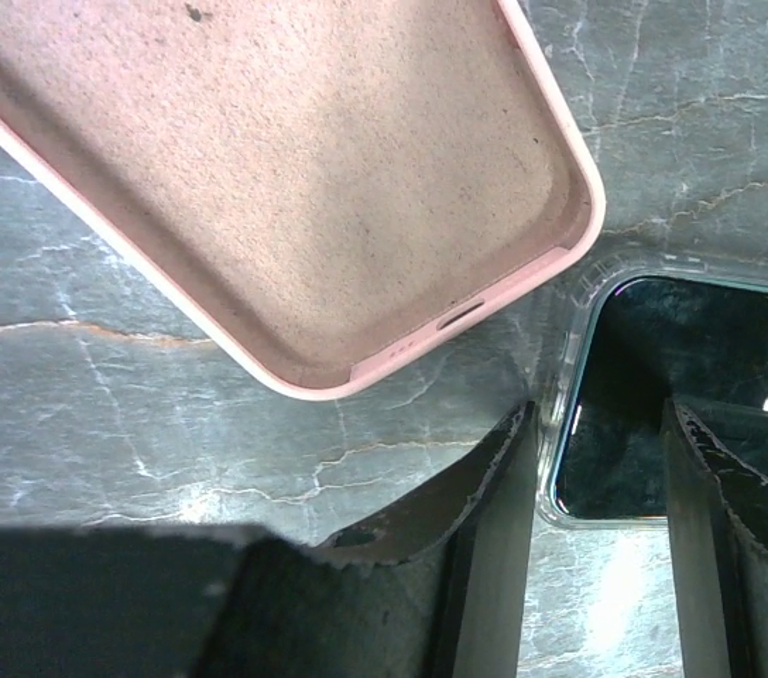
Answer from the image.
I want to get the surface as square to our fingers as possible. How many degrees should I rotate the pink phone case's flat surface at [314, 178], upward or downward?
turn it 21° down

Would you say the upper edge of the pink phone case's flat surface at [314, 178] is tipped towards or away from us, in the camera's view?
towards

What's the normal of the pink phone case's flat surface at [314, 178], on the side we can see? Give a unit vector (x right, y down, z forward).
x=0.03, y=0.47, z=-0.88

